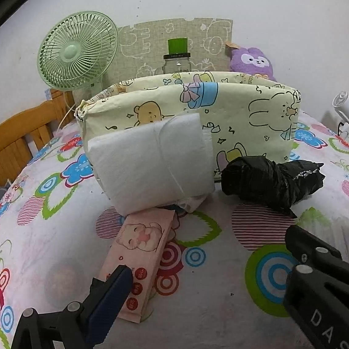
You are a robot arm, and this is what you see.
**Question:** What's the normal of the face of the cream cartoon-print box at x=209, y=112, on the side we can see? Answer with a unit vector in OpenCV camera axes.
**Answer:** x=0.11, y=0.57, z=-0.81

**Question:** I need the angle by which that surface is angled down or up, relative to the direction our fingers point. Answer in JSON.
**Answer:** {"direction": "down", "degrees": 33}

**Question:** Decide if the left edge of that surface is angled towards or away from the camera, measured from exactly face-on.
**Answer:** towards

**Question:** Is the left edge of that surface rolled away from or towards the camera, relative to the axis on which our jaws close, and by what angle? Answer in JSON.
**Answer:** {"direction": "towards", "degrees": 14}

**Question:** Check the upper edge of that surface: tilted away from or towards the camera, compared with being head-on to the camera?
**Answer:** towards

